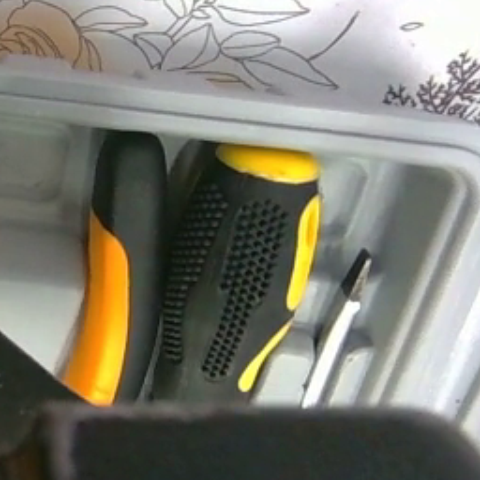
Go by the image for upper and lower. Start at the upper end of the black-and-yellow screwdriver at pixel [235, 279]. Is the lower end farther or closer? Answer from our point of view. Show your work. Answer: Ends: lower [198, 412]; upper [271, 146]
Axis, upper to lower (right, down, forward): [-0.23, 0.88, 0.42]
Result: farther
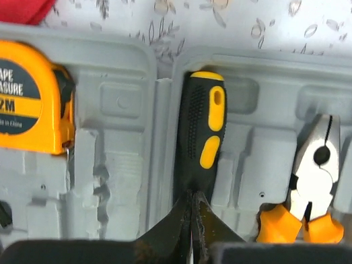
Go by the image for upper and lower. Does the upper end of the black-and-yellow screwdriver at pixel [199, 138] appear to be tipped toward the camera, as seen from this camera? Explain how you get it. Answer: Ends: upper [209, 71]; lower [189, 202]
Axis, lower to upper (right, down, forward): [0.12, -0.97, -0.22]
Result: yes
